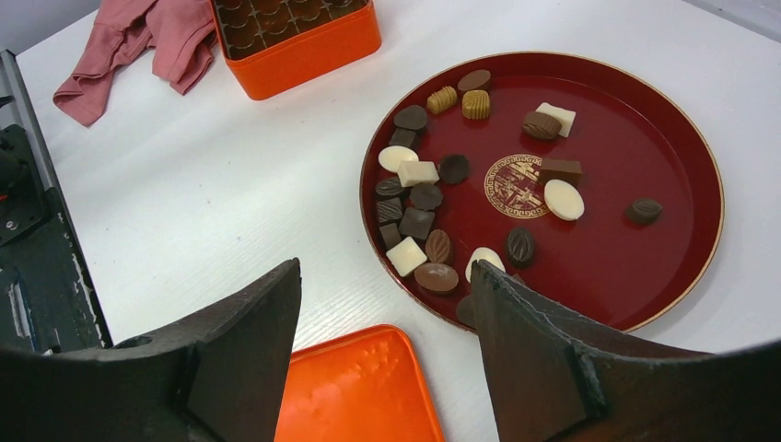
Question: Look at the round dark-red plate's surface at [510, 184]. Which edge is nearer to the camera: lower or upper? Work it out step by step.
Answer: Normal (right, down, forward): x=-0.16, y=-0.45, z=-0.88
Result: lower

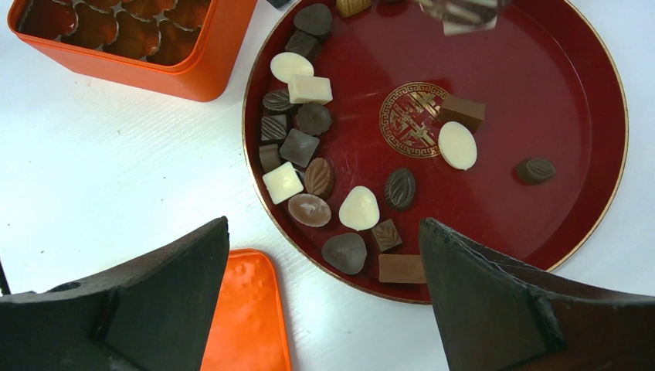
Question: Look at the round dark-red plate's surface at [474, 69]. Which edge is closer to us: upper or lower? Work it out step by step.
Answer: Normal (right, down, forward): x=-0.09, y=-0.20, z=-0.98
Result: lower

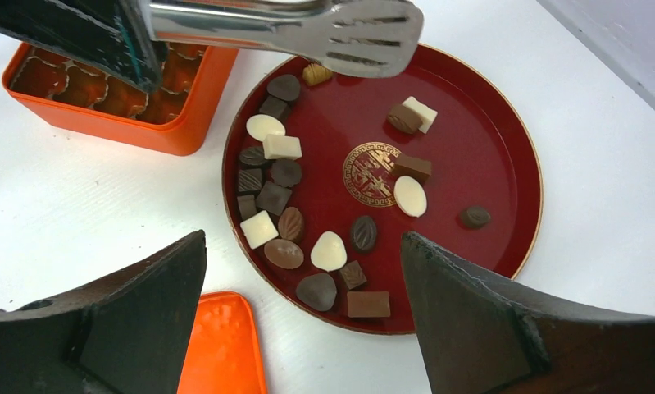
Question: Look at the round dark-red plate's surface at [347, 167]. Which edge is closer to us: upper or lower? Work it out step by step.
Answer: Normal (right, down, forward): x=0.07, y=-0.33, z=-0.94
Result: lower

